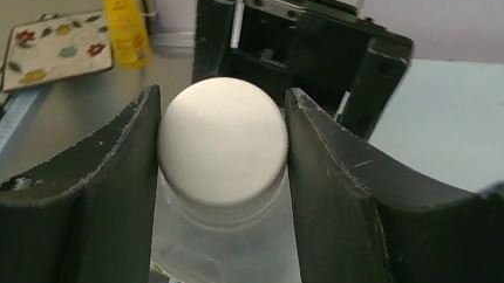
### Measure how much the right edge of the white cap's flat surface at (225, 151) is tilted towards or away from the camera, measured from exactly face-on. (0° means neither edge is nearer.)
away from the camera by 4°

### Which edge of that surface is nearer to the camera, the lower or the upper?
the lower edge

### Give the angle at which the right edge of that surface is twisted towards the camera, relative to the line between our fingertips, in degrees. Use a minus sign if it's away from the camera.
-5

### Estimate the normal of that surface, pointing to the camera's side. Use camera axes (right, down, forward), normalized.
x=0.12, y=-0.37, z=-0.92

